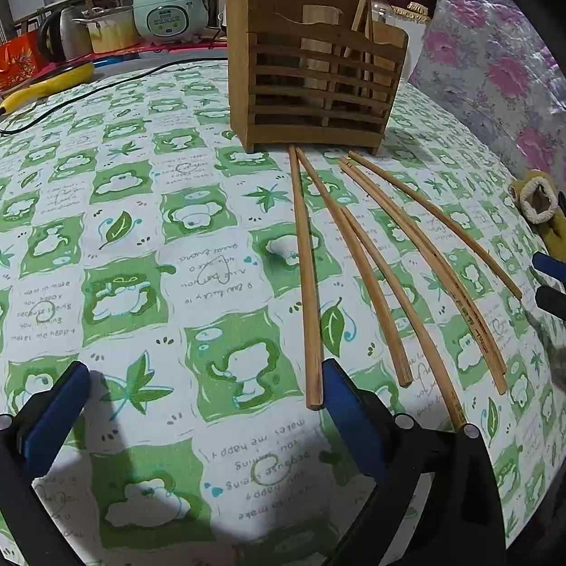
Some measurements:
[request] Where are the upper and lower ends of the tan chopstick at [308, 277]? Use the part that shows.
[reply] [288, 145] and [311, 410]
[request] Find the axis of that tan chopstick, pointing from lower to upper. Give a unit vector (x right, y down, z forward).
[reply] [-0.02, -0.83, 0.56]
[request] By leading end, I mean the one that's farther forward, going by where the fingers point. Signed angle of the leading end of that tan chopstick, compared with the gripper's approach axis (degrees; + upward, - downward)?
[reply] 42
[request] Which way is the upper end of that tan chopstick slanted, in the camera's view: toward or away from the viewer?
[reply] away
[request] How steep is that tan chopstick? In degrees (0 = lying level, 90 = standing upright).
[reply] 1°
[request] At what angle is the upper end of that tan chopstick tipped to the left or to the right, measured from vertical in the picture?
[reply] 5° left
